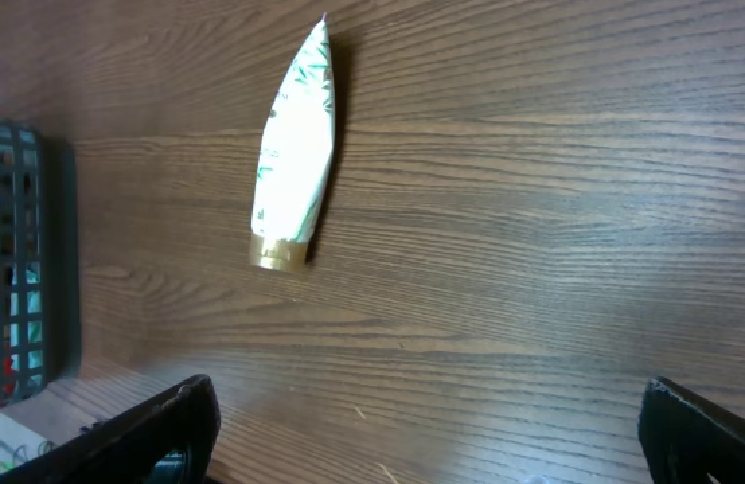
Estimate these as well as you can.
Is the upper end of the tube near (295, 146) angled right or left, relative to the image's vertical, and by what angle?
right by 11 degrees
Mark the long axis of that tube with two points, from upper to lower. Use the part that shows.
(321, 15) and (272, 269)
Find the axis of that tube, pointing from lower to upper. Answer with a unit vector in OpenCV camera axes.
x=0.20, y=-0.97, z=-0.13
